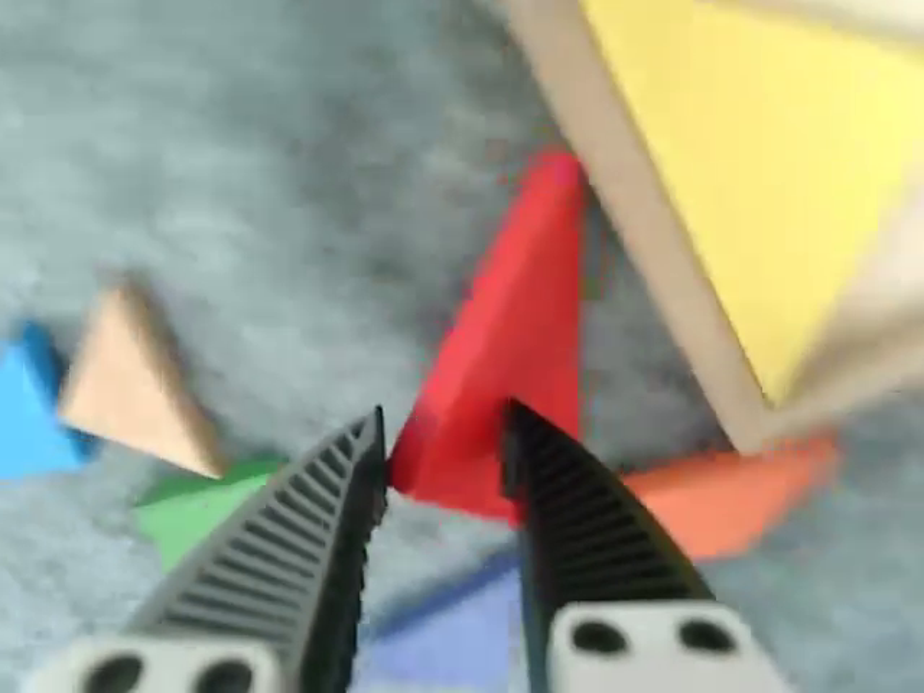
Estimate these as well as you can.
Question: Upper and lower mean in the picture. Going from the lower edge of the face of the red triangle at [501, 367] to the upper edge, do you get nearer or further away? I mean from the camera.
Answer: Nearer

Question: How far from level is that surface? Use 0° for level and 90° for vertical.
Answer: 42°

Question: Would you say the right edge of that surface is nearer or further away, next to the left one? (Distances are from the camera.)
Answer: Further away

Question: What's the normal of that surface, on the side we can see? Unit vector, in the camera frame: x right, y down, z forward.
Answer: [0.70, 0.35, -0.62]

